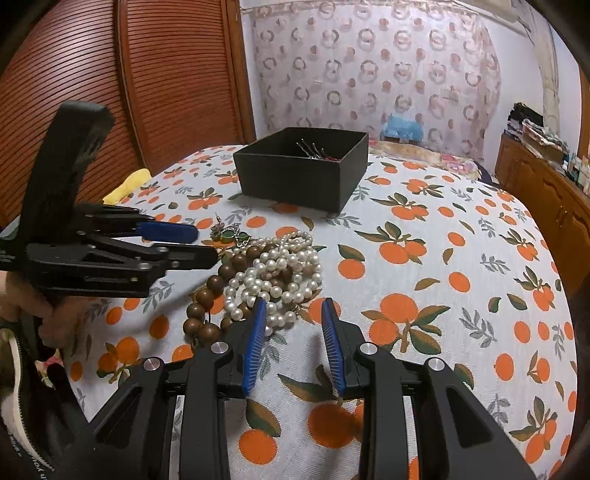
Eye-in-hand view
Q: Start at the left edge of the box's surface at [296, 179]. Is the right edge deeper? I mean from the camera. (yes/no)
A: no
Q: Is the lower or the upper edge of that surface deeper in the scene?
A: lower
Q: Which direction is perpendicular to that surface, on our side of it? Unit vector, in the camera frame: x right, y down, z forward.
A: x=-0.47, y=0.62, z=-0.63
